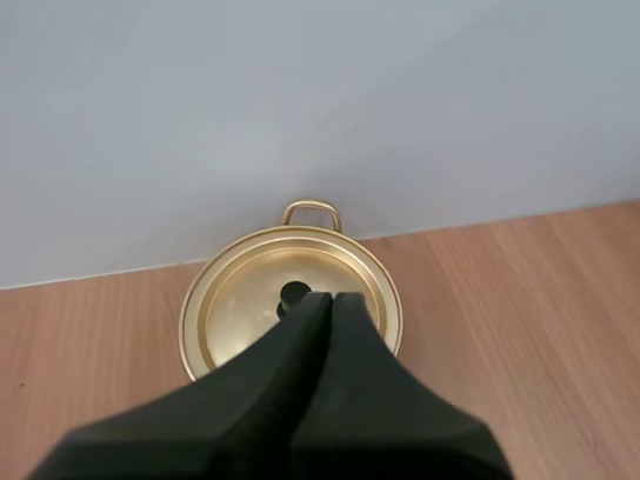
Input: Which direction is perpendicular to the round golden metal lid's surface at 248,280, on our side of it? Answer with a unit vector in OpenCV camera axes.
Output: (0.03, -0.63, -0.78)
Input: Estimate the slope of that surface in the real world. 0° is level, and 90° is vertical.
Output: 2 deg.
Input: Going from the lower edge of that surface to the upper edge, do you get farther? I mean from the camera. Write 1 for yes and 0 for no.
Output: 1
